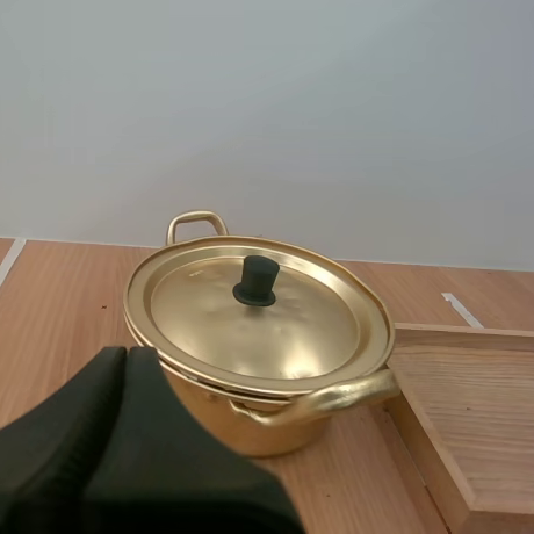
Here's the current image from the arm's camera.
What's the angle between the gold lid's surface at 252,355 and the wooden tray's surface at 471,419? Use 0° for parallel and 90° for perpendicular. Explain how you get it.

Normal (right, down, forward): [0.17, -0.86, -0.48]
Other normal: [0.17, -0.86, -0.48]
Result: 0°.

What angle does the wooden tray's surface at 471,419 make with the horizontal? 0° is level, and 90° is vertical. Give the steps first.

Normal (right, down, forward): [0.17, -0.86, -0.48]
Up: [0.17, -0.86, -0.48]
Result: 0°.

